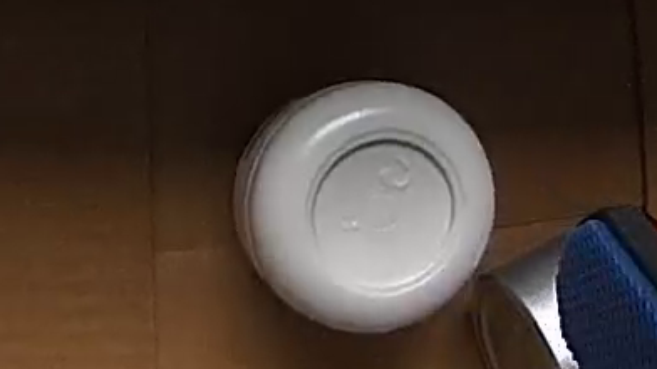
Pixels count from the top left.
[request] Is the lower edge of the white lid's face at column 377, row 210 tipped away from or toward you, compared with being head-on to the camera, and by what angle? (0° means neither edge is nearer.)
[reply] 3 deg away from me
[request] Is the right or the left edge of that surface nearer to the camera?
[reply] the left edge
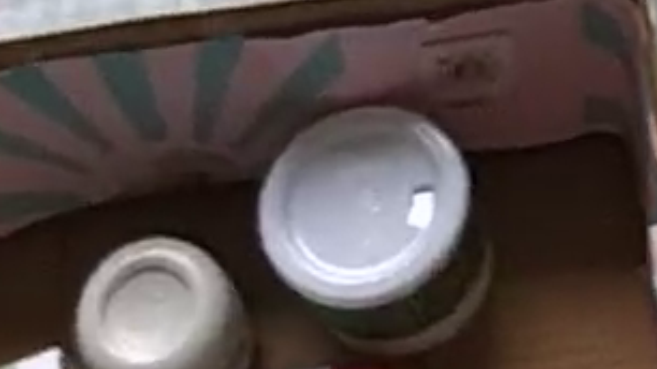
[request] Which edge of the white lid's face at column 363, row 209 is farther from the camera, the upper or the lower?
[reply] the upper edge
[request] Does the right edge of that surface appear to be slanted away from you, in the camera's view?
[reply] no
